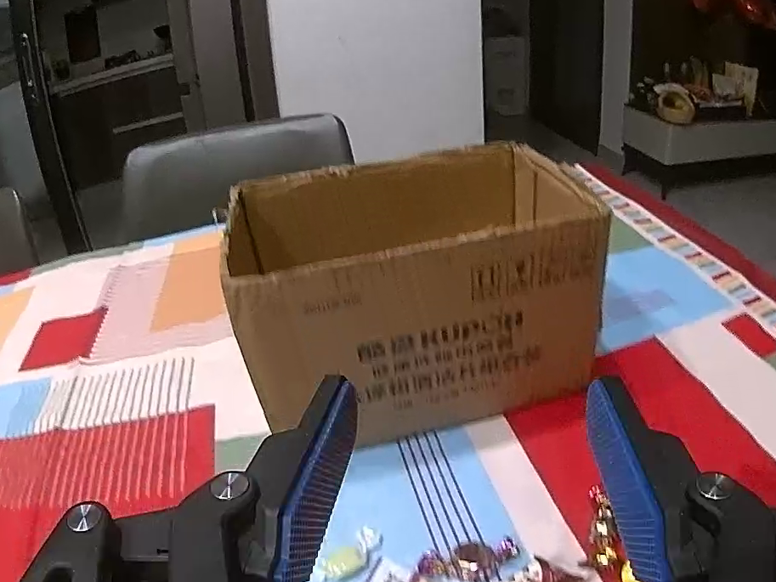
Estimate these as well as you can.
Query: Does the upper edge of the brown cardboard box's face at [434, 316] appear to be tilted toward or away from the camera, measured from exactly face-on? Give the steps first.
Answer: Normal (right, down, forward): [0.19, 0.54, -0.82]
Result: toward
